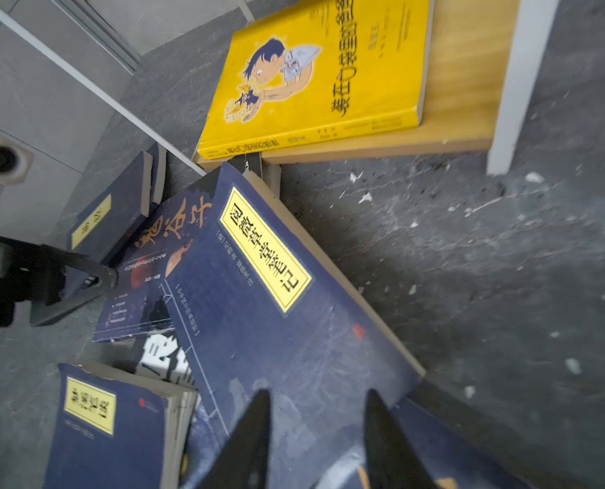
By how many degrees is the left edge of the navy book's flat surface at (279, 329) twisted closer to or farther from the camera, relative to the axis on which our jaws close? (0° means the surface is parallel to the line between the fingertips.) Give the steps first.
Normal (right, down, forward): x=-0.54, y=-0.17, z=-0.83
Line between the fingertips: x=1.00, y=0.01, z=-0.07
Result: 29 deg farther from the camera
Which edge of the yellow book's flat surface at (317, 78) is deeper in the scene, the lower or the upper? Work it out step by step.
Normal (right, down, forward): x=-0.50, y=-0.33, z=-0.80
Result: the upper edge
